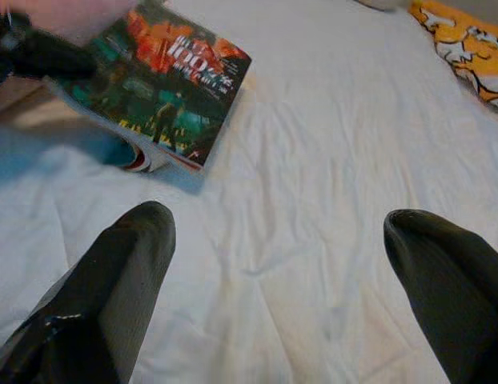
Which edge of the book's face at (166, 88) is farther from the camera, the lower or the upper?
upper

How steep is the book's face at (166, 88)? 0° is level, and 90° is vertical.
16°

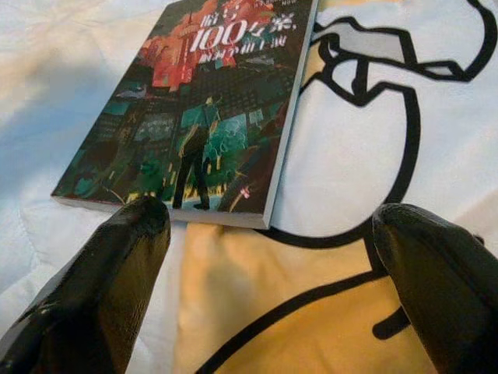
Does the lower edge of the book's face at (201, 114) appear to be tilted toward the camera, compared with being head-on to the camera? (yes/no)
yes

